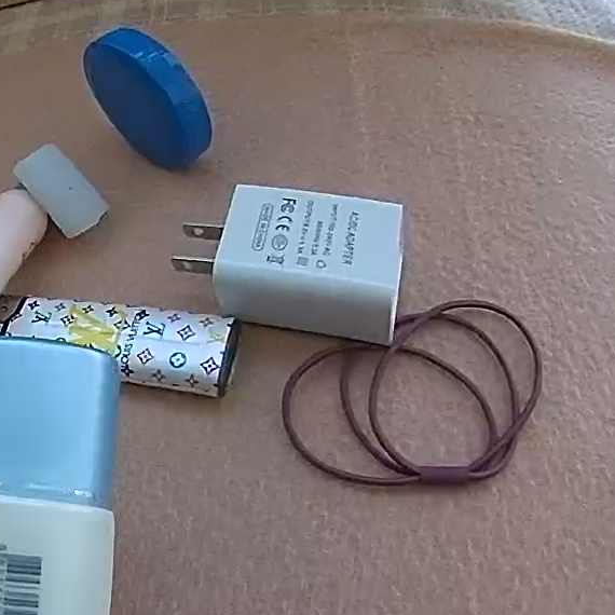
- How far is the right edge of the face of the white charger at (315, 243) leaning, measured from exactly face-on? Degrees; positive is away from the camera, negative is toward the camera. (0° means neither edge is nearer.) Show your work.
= Normal (right, down, forward): (-0.06, -0.56, -0.83)
Result: -4
